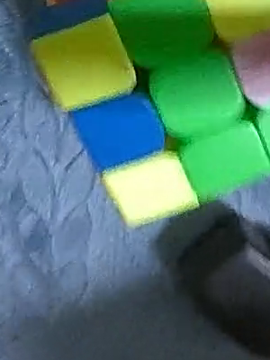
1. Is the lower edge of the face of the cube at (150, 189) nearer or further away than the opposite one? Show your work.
Normal (right, down, forward): [0.06, 0.60, -0.79]
Result: further away
